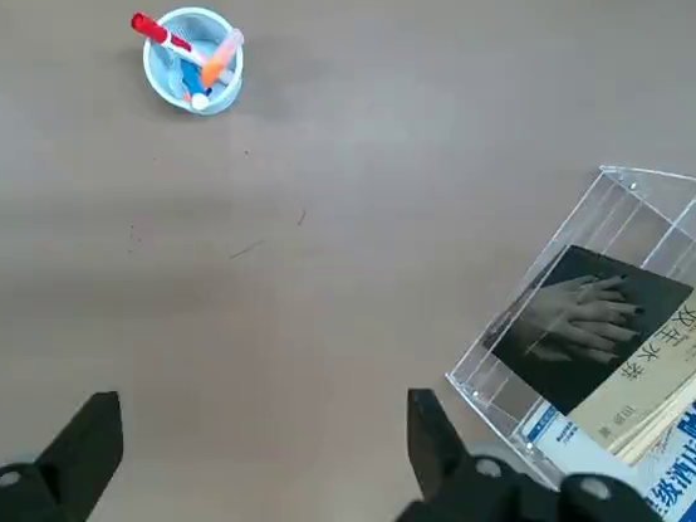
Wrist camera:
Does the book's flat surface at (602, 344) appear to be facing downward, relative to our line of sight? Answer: No
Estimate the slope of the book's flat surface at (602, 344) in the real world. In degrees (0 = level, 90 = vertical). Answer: 82 degrees
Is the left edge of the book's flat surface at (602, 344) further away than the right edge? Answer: Yes
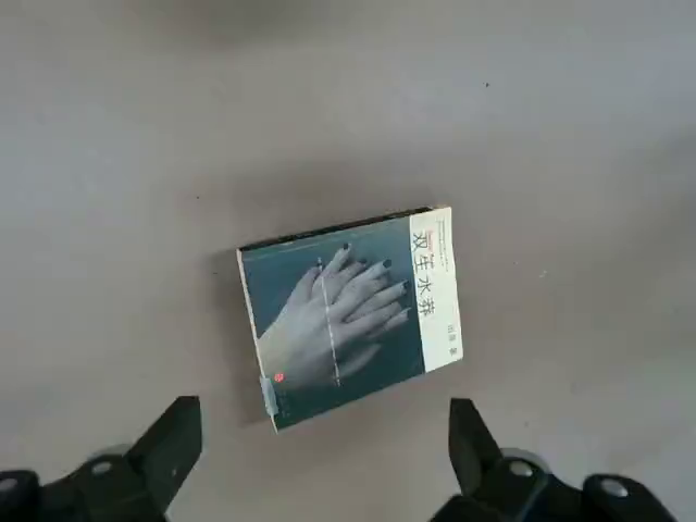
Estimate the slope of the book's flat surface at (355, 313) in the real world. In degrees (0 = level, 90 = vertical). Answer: 5 degrees
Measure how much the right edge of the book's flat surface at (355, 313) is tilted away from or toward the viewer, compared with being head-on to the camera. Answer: 28 degrees away
